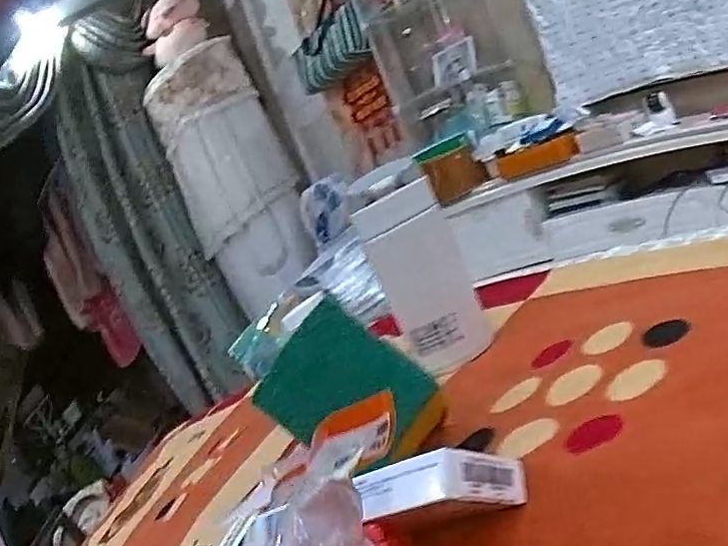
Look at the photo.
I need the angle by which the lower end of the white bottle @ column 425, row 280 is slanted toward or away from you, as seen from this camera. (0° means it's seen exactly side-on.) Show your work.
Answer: Ends: lower column 466, row 365; upper column 386, row 195
Axis, upper to lower (right, down, forward): [0.49, 0.87, 0.08]
Result: 8 deg away
